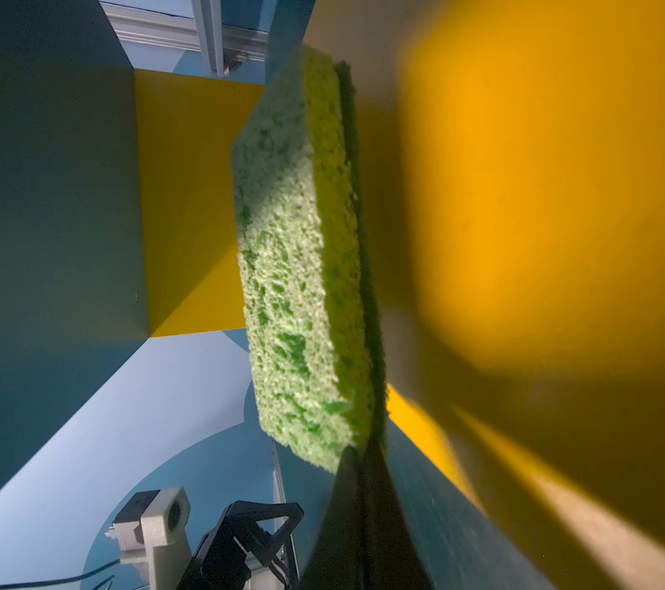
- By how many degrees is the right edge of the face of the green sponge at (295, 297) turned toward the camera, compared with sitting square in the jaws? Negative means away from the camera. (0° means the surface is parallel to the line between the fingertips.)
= 50
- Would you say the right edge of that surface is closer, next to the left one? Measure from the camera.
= yes
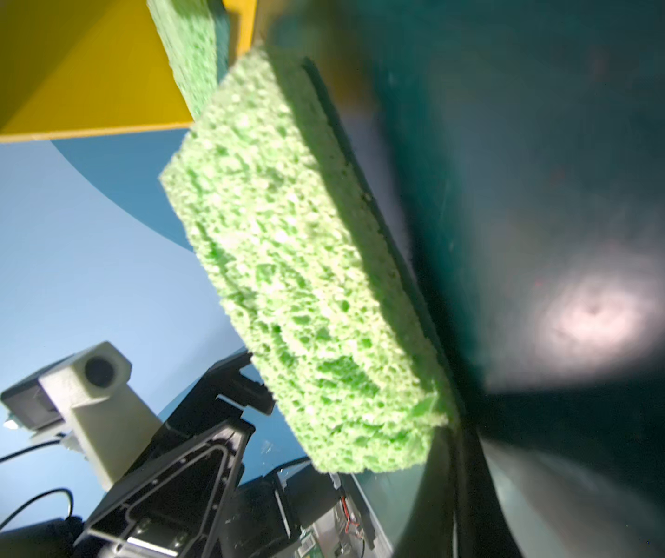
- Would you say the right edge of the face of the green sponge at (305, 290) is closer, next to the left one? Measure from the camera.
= yes
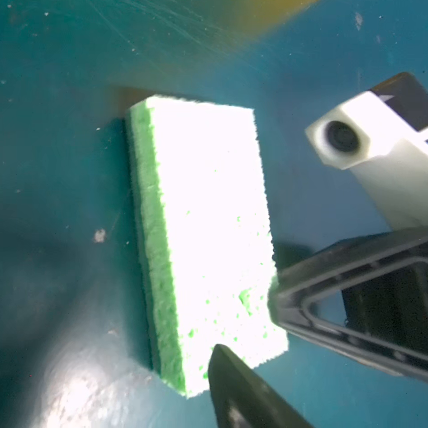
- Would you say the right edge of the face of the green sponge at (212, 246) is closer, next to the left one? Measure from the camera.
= no
